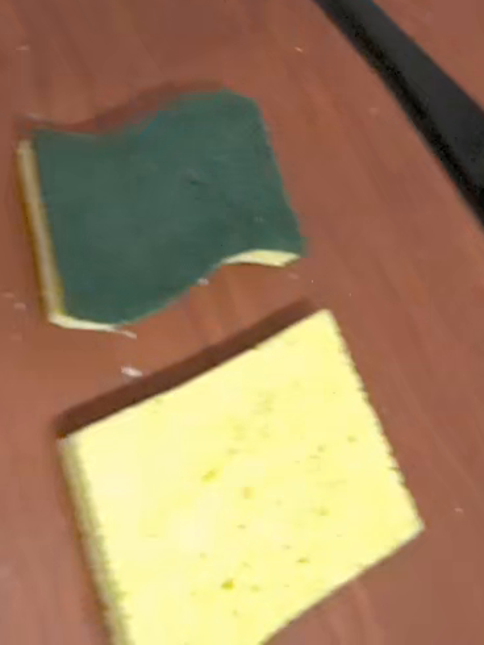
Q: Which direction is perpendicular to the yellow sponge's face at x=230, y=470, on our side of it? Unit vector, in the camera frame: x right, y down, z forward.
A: [0.51, -0.18, -0.84]
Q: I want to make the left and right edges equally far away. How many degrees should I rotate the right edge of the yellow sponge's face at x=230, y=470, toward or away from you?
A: turn it 30° toward me
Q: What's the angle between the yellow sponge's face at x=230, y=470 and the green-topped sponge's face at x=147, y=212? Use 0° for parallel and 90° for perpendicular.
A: 3°
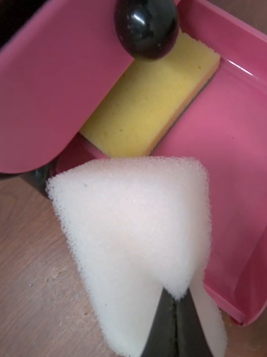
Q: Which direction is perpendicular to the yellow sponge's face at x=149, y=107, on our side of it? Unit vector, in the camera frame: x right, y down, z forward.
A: [-0.17, -0.15, -0.97]
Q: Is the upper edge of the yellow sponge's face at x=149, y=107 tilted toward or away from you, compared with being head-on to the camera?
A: away
